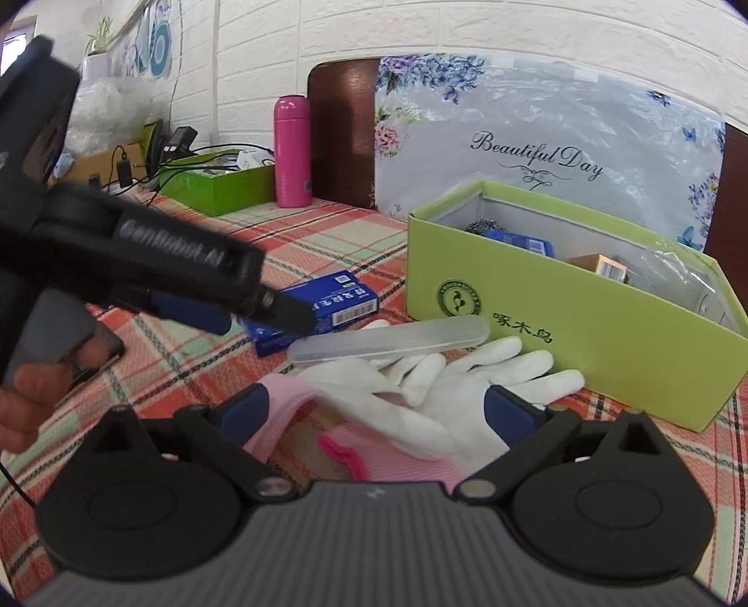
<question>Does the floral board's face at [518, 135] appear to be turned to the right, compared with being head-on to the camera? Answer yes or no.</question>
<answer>No.</answer>
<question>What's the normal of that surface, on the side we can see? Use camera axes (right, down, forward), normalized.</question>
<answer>x=-0.60, y=0.40, z=-0.70</answer>
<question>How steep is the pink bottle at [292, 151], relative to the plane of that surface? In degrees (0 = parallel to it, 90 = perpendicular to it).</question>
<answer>2 deg.</answer>
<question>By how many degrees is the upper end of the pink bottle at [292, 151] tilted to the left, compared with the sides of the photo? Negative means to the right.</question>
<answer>1</answer>
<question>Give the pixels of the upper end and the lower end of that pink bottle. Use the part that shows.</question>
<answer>[292, 95] and [294, 207]</answer>
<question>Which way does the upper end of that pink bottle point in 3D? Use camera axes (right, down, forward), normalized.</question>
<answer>x=0.02, y=-0.88, z=-0.48</answer>
